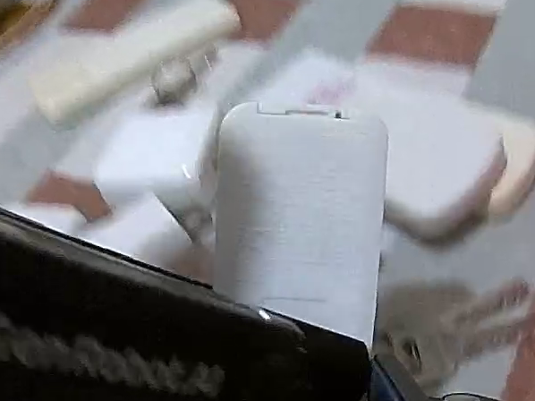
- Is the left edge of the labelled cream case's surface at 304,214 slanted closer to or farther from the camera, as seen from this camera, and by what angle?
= 0 deg
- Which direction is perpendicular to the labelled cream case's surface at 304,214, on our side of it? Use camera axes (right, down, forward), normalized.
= x=-0.06, y=-0.01, z=-1.00
